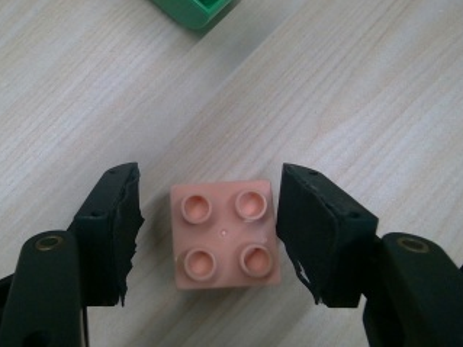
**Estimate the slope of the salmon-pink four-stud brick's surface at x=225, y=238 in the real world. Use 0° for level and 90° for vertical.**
4°

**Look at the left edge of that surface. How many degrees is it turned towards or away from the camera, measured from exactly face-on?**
6° towards the camera

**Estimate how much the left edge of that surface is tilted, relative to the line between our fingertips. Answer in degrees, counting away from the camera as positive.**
1

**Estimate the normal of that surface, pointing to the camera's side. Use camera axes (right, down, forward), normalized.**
[0.13, -0.24, -0.96]

